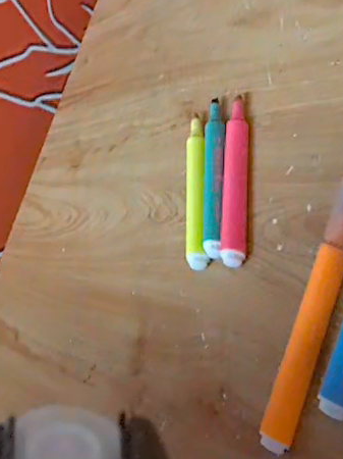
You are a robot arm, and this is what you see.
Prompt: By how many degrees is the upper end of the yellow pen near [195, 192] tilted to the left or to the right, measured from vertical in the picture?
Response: 0°

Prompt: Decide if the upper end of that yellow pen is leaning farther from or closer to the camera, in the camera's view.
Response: farther

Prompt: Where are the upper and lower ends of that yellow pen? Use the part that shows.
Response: [196, 117] and [194, 269]

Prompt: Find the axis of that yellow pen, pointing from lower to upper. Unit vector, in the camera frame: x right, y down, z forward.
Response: (0.04, -0.86, 0.51)

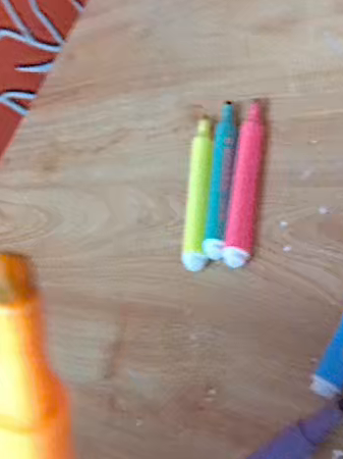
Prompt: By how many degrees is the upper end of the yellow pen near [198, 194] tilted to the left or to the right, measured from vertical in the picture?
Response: right by 5°

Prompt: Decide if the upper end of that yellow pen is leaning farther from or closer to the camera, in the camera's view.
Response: farther

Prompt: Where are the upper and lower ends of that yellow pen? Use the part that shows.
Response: [205, 115] and [190, 271]

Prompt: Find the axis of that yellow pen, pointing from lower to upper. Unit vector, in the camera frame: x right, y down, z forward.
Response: (0.10, -0.79, 0.60)

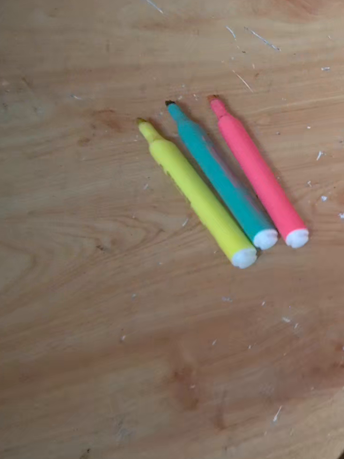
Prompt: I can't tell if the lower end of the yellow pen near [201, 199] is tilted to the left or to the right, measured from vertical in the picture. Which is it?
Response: right

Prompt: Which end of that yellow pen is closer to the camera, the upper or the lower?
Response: lower

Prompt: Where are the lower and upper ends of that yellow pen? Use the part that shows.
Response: [251, 264] and [140, 118]

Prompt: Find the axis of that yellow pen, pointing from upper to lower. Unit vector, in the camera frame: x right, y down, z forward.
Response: (0.42, 0.71, -0.57)

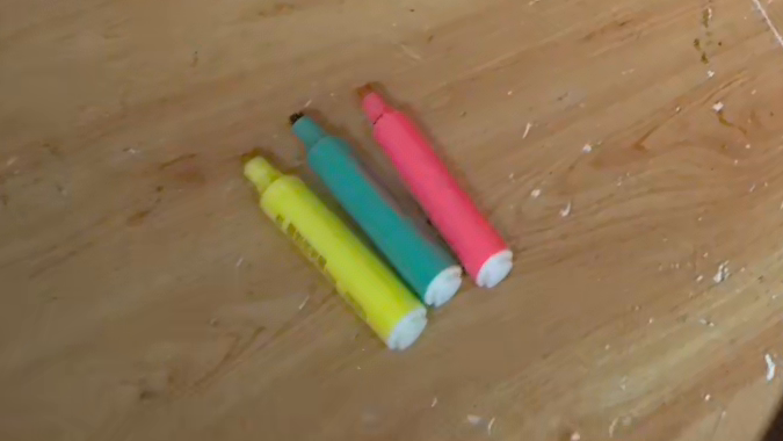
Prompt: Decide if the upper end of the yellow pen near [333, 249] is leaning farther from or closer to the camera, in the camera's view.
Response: farther

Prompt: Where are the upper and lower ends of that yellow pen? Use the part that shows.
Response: [248, 157] and [416, 339]

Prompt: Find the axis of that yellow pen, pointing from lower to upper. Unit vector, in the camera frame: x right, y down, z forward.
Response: (-0.60, -0.62, 0.51)

